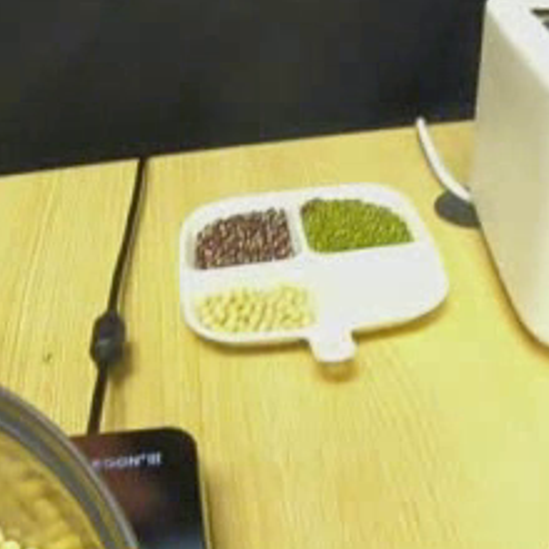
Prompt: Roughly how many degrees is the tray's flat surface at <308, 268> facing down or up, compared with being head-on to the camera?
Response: 51° up

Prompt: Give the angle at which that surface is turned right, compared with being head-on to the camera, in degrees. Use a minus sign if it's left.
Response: -2

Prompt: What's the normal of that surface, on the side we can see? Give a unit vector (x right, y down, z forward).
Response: x=-0.05, y=-0.77, z=-0.63

